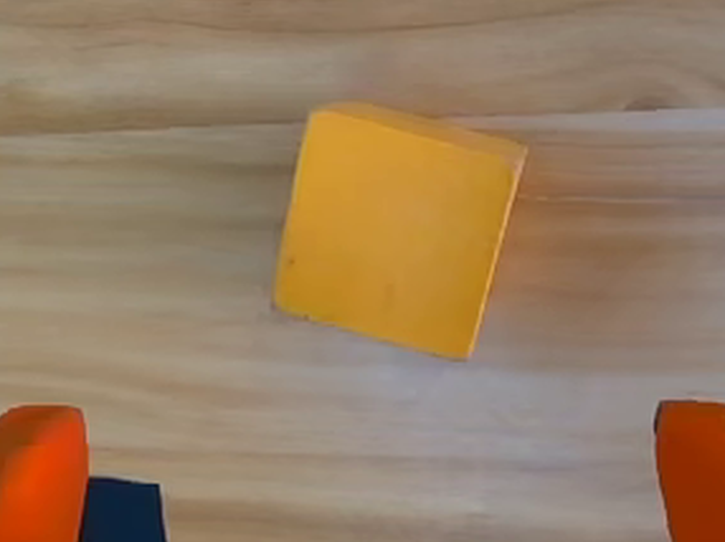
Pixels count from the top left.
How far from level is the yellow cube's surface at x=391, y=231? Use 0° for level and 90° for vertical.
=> 0°
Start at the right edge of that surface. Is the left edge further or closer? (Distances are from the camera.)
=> Further
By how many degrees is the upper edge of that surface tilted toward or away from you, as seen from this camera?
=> Toward by 9°
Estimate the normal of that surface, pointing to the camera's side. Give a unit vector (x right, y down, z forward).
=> x=-0.18, y=0.20, z=-0.96
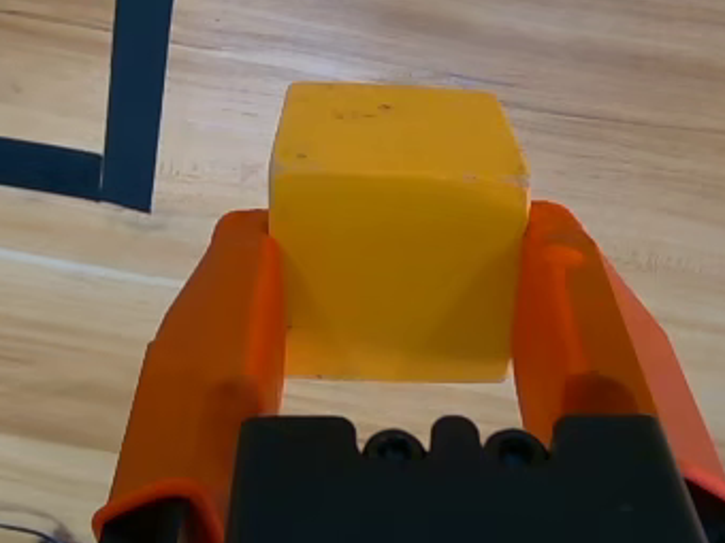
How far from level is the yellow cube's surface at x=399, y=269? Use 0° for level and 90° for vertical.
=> 6°
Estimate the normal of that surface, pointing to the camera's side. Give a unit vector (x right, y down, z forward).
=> x=-0.01, y=0.56, z=-0.83
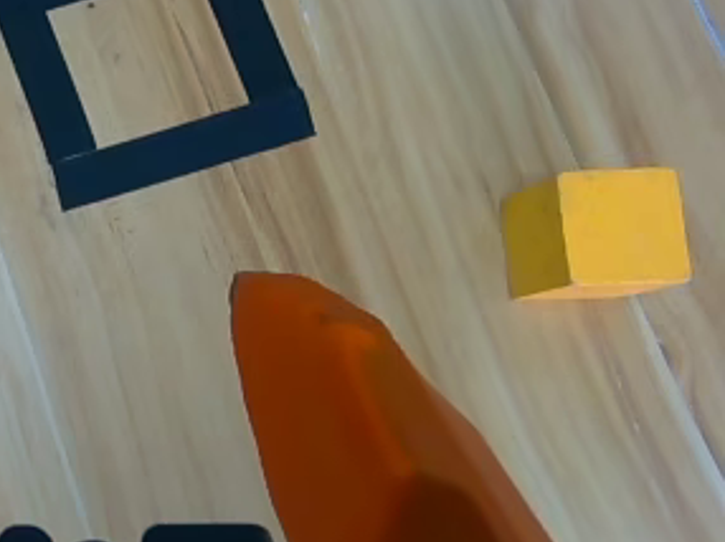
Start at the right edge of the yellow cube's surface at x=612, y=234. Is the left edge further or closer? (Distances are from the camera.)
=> Closer
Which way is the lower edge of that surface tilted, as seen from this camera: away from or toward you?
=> Toward
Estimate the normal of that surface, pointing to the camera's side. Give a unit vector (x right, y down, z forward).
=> x=0.31, y=-0.15, z=-0.94
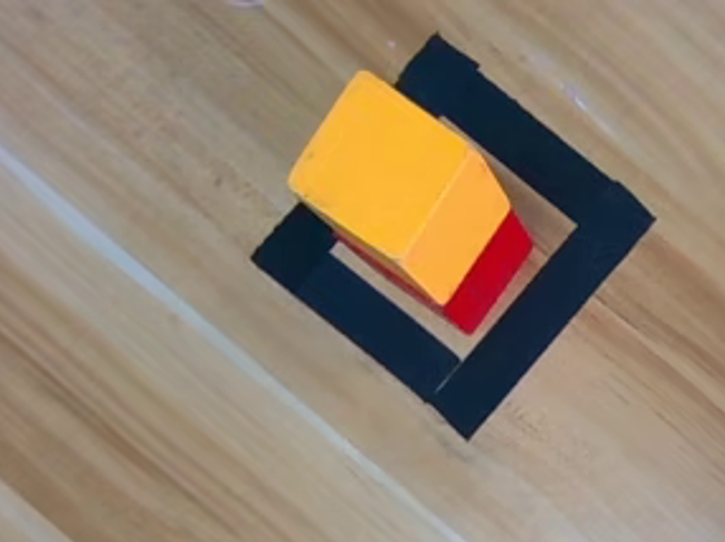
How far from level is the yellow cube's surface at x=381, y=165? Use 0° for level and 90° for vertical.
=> 1°
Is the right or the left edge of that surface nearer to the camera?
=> Right
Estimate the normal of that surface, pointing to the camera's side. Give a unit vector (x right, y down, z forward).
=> x=-0.36, y=-0.31, z=-0.88
